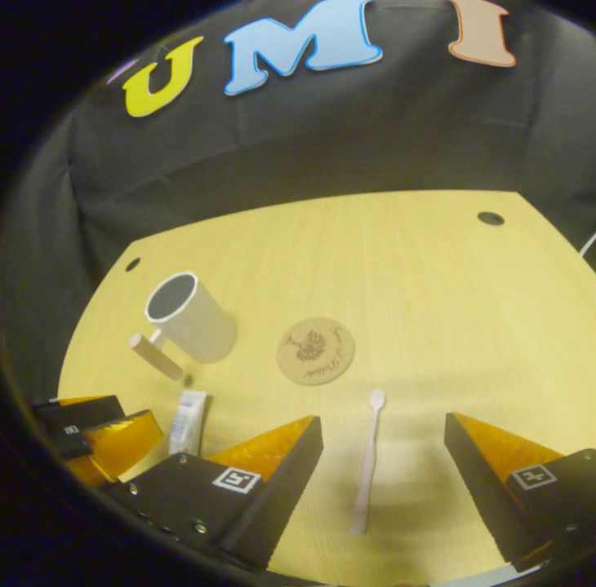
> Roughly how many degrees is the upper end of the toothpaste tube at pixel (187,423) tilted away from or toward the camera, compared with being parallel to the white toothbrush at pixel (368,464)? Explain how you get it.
Ends: upper (196,388); lower (182,458)
Axis, lower to upper (right, down, forward): x=0.17, y=-0.71, z=0.68
Other ends: upper (379,389); lower (356,535)
Other axis, lower to upper: x=0.30, y=-0.72, z=0.62
Result: away from the camera by 6 degrees
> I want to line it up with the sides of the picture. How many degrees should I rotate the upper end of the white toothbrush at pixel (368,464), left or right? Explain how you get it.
Ends: upper (379,389); lower (356,535)
Result: turn it left by 9 degrees
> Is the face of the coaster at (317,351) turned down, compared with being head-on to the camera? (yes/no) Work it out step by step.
Normal (right, down, forward): x=-0.28, y=-0.67, z=-0.69
Result: no
